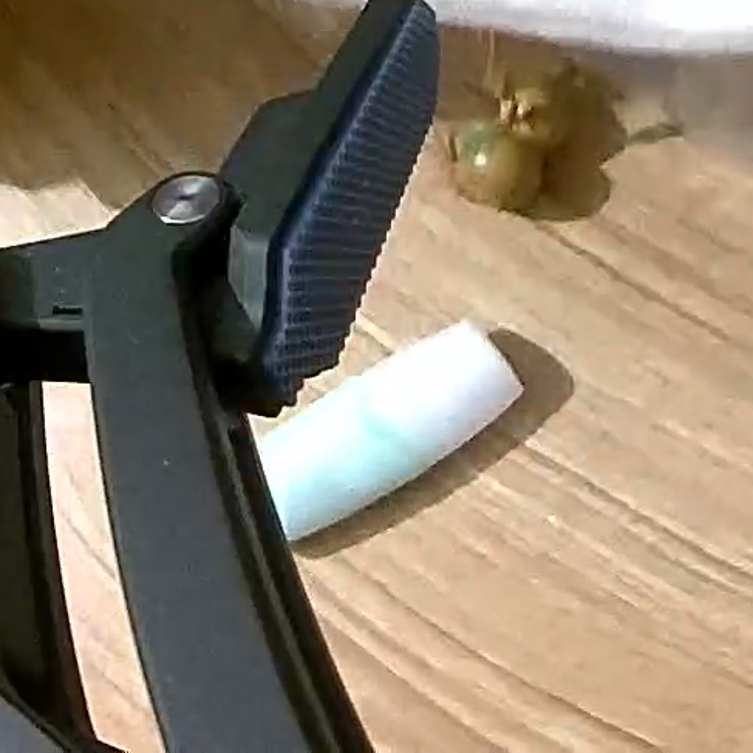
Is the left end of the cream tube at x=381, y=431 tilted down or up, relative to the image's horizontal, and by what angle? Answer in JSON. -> {"direction": "down", "degrees": 33}
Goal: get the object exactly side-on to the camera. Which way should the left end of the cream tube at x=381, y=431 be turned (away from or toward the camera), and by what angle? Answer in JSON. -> {"turn": "toward", "degrees": 7}
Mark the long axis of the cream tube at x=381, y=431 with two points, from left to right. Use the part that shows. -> x=261, y=506 and x=498, y=351
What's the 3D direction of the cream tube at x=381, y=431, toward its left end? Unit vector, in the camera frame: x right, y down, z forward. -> x=-0.81, y=0.58, z=0.08
